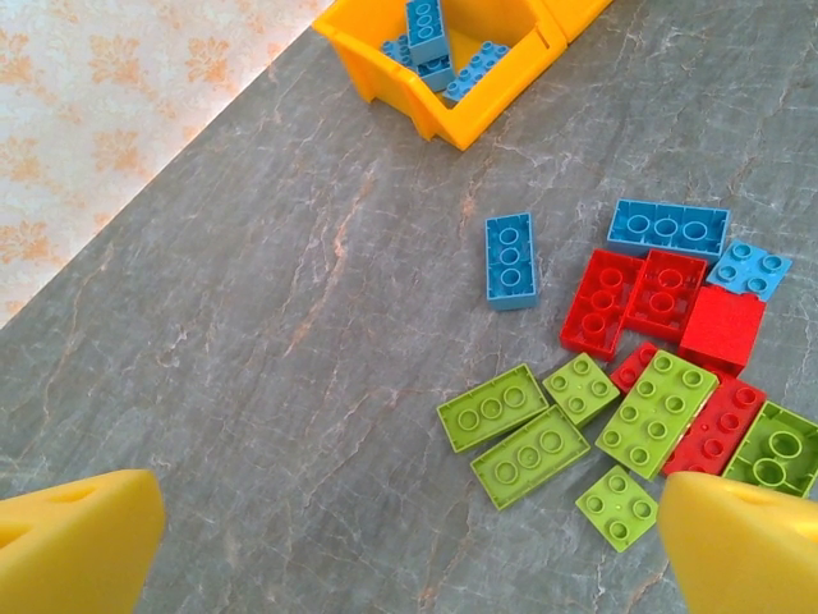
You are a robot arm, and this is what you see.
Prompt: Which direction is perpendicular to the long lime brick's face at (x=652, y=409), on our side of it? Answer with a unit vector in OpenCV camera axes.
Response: [-0.56, -0.42, -0.71]

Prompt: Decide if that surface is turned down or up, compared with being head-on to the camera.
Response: Up

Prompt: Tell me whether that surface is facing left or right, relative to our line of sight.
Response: Left

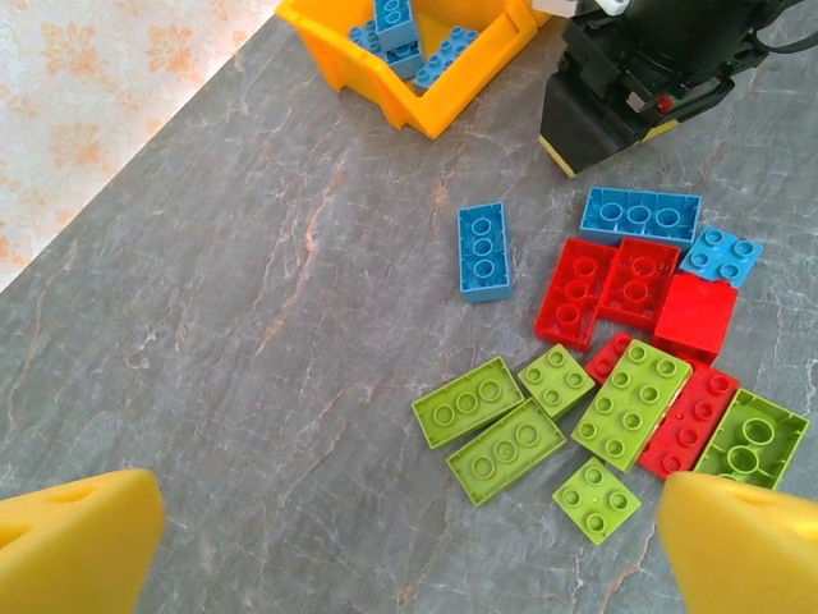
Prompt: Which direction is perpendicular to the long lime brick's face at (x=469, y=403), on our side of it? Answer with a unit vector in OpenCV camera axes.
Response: [-0.32, -0.42, -0.85]

